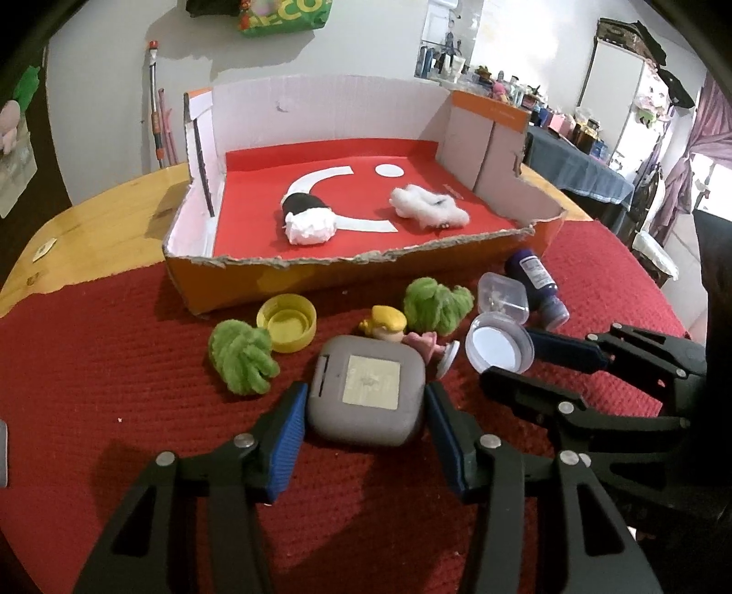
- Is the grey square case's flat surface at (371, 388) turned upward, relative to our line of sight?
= Yep.
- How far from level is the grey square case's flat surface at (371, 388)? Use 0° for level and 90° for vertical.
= 2 deg.
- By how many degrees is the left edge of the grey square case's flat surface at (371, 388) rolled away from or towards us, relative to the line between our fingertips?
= 3 deg towards.
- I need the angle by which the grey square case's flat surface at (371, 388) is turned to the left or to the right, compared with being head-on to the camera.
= 6 deg right.
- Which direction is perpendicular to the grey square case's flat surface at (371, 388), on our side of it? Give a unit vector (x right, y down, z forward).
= x=0.07, y=-0.68, z=-0.73
